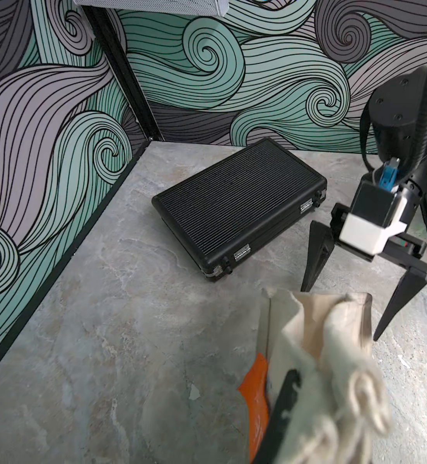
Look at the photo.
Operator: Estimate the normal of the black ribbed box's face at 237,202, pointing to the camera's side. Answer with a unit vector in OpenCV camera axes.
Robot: [-0.27, -0.60, -0.75]
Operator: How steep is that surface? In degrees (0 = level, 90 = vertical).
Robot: 1 degree.
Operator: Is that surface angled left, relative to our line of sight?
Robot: Yes.
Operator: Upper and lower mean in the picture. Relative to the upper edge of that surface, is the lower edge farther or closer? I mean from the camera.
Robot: Closer.
